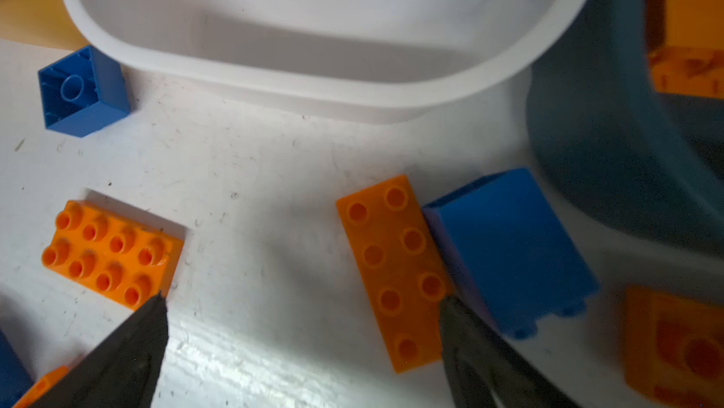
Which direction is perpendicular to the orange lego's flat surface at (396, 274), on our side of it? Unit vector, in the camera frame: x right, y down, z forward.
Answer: x=0.03, y=-0.07, z=-1.00
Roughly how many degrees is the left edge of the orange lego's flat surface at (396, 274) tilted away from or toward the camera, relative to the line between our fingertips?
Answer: 10° away from the camera
